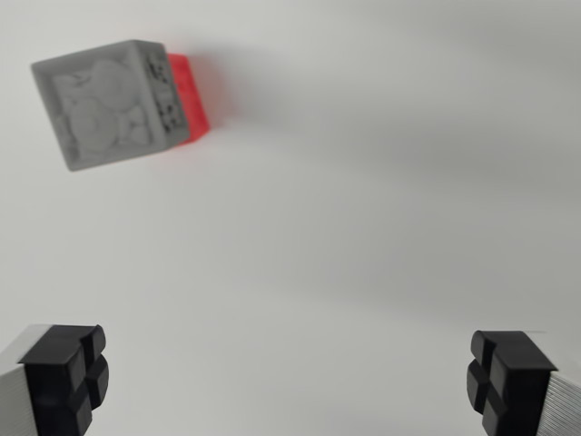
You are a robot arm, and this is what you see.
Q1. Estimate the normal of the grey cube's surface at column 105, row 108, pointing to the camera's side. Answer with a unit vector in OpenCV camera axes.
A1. x=-0.05, y=0.29, z=-0.96

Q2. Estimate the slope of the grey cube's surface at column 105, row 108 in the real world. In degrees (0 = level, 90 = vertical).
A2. 1°.

